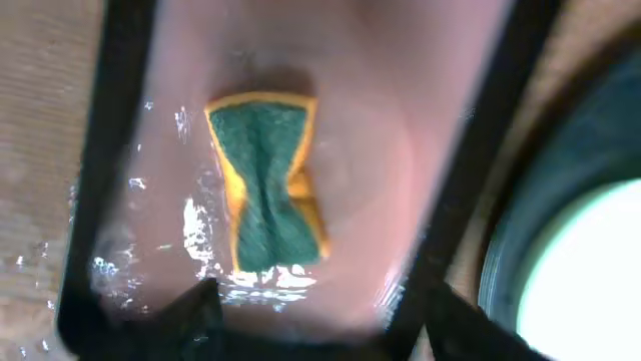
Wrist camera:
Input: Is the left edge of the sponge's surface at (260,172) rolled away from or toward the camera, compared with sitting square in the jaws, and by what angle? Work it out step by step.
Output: Normal (right, down, forward): x=0.02, y=0.30, z=-0.95
Line between the fingertips: x=1.00, y=0.01, z=-0.01
Result: 2° toward
